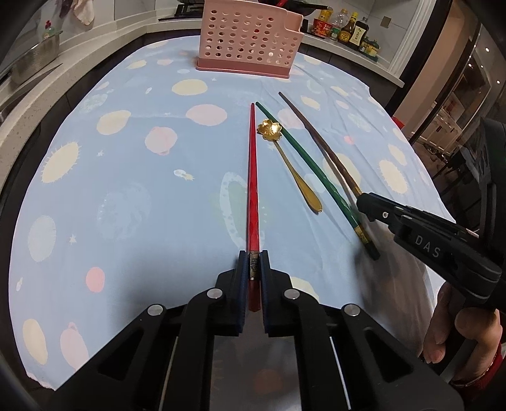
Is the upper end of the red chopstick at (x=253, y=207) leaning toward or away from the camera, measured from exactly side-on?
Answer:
away
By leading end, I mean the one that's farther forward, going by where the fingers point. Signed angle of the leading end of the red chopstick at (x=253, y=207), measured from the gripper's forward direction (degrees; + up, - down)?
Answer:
40
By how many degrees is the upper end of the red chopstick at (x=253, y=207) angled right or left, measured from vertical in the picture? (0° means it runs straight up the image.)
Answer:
0 degrees
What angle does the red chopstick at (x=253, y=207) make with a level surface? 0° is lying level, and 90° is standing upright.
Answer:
4 degrees
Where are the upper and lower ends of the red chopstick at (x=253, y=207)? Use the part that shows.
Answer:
(x=252, y=103) and (x=253, y=311)
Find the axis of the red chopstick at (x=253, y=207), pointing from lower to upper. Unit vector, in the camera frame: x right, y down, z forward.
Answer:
[0.00, -0.83, 0.56]
